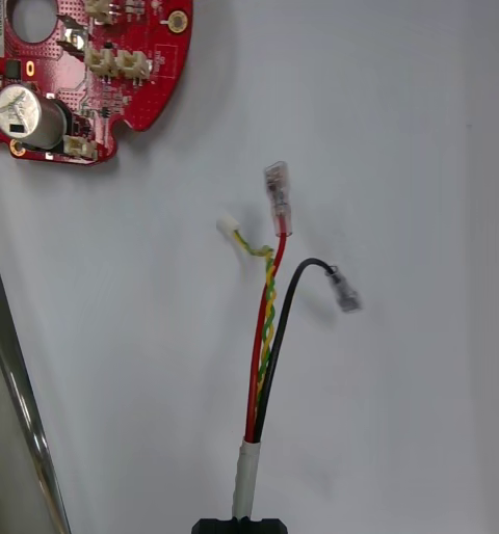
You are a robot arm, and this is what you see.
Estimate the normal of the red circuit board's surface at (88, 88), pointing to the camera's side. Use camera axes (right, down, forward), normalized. x=-0.12, y=0.07, z=-0.99
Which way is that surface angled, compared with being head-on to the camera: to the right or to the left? To the left
